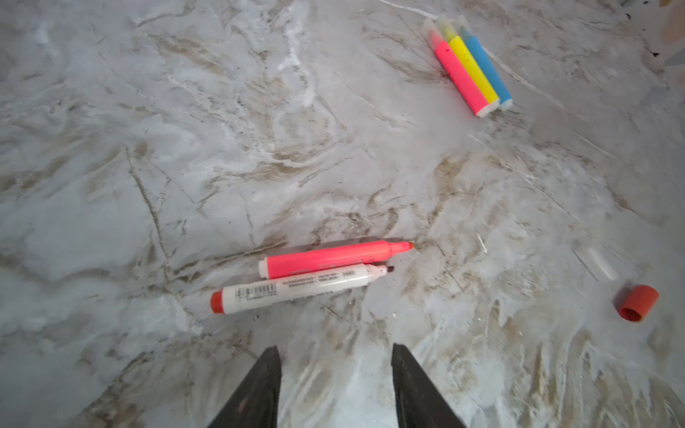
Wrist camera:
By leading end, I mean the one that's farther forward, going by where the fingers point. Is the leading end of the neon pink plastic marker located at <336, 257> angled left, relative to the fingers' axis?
No.

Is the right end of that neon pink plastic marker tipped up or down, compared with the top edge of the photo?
Up.

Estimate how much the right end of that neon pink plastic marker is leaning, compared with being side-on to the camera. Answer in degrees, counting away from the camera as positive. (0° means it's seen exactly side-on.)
15

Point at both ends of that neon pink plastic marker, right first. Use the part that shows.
<413, 245> and <258, 269>

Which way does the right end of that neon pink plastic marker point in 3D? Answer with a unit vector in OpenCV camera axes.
x=0.96, y=-0.09, z=0.27

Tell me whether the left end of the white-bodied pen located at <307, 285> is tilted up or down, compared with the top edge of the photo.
Down.

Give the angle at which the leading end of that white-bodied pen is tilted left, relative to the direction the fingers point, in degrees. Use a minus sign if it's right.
-74

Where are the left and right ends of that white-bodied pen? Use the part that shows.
<210, 304> and <393, 268>

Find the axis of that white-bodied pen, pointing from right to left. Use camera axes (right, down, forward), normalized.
x=-0.95, y=0.11, z=-0.29

